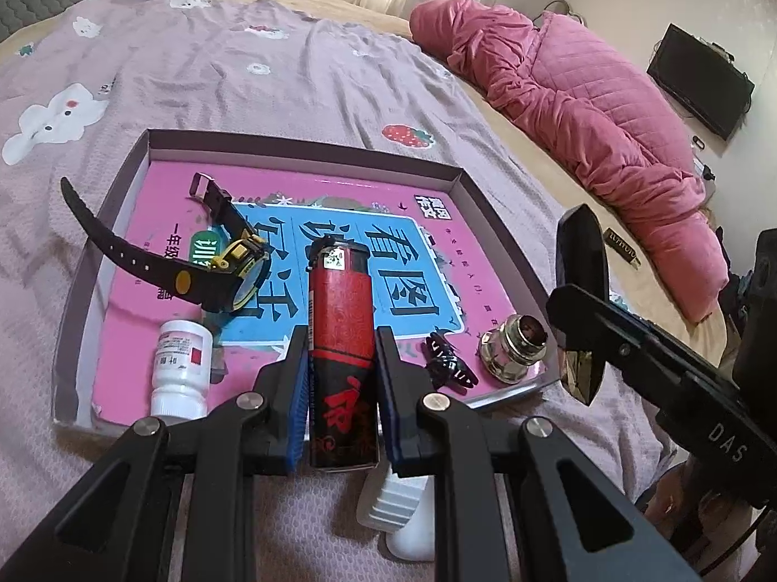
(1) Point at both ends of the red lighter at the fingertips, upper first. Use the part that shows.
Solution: (341,236) and (343,470)
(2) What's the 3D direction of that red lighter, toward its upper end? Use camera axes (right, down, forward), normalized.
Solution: [-0.06, -0.95, 0.30]
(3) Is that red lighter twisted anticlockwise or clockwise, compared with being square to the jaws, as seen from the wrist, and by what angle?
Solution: anticlockwise by 1°
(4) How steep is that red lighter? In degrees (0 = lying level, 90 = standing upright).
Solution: 18°
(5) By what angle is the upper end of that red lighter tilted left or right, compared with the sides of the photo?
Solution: left by 1°
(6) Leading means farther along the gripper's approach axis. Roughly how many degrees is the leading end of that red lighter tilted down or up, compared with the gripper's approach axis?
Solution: up by 50°
